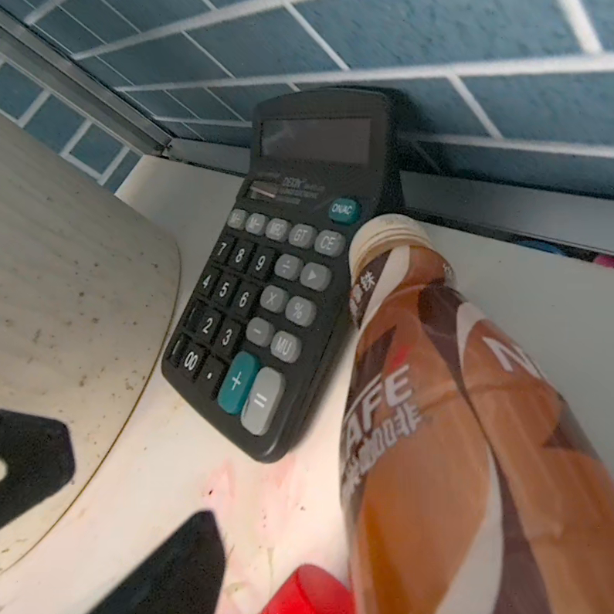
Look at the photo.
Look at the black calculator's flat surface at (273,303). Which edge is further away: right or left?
The left edge

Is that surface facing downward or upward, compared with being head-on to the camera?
Upward

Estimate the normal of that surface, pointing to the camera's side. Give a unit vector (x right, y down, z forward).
[-0.75, -0.32, -0.57]

